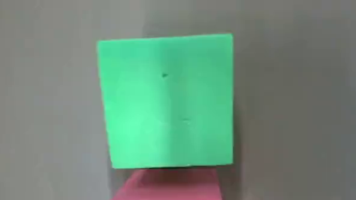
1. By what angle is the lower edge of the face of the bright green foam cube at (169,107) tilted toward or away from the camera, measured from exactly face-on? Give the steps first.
Normal (right, down, forward): x=-0.07, y=-0.01, z=-1.00
Result: Away by 1 degree.
